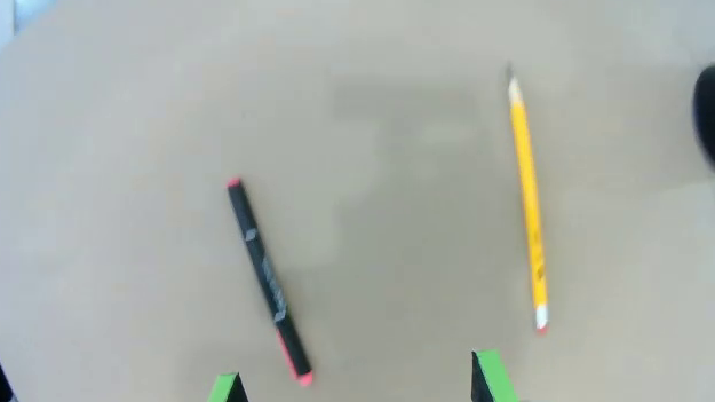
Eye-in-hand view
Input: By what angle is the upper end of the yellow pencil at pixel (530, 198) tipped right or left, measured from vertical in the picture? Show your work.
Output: Ends: upper (508, 67); lower (540, 331)
Result: Left by 7°
